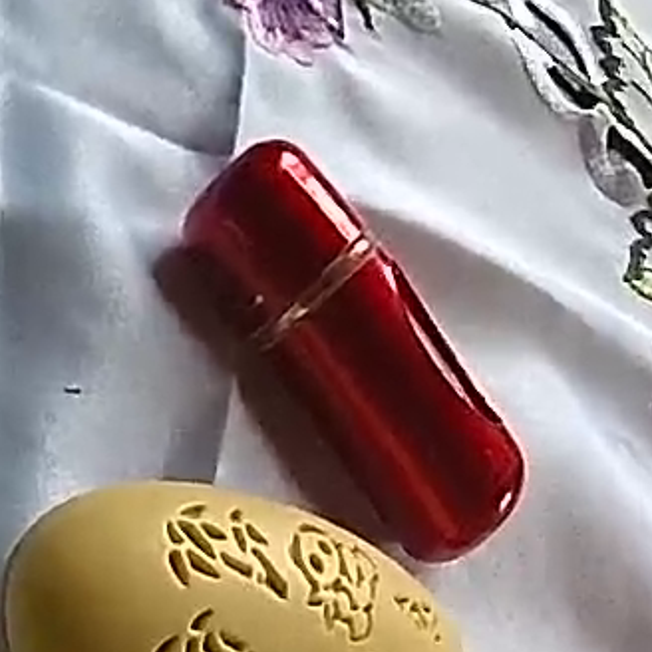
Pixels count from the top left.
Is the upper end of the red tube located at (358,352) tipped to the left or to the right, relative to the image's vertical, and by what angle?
left by 35°
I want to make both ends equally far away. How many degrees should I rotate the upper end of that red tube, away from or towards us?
turn it away from us by 8°
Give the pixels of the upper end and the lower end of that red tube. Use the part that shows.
(221,172) and (482,541)
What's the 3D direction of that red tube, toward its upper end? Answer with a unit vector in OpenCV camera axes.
(-0.63, -0.77, -0.10)
